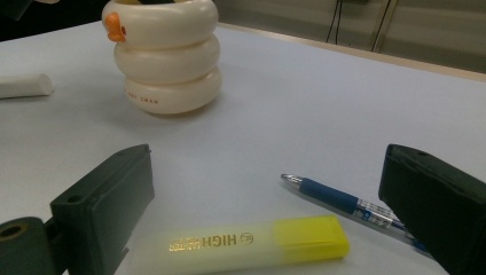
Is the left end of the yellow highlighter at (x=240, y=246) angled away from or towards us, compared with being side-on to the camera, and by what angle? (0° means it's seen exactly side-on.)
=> 4 degrees towards
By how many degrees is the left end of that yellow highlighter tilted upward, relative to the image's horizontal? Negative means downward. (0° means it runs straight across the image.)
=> -3
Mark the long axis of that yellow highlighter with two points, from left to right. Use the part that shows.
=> (x=131, y=252) and (x=348, y=240)
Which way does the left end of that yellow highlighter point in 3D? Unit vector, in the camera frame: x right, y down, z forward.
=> x=-1.00, y=0.03, z=-0.08
